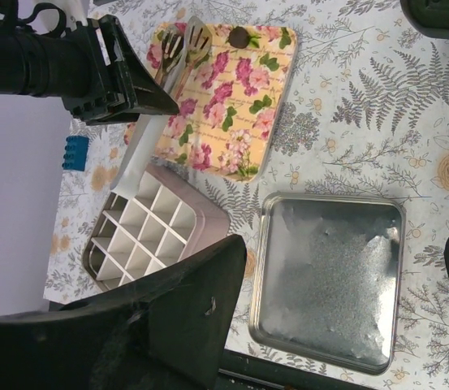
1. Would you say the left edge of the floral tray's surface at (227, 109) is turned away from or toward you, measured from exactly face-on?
away
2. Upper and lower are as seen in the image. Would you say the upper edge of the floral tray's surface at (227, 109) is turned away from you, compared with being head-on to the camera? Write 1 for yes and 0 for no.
1
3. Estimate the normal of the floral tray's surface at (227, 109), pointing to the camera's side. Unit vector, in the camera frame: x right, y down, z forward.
[-0.68, -0.12, -0.72]
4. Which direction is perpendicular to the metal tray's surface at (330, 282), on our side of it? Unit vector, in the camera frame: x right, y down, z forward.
[-0.69, -0.13, -0.71]
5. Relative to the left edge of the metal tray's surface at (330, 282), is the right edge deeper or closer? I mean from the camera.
closer
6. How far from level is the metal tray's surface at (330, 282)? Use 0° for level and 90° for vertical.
0 degrees
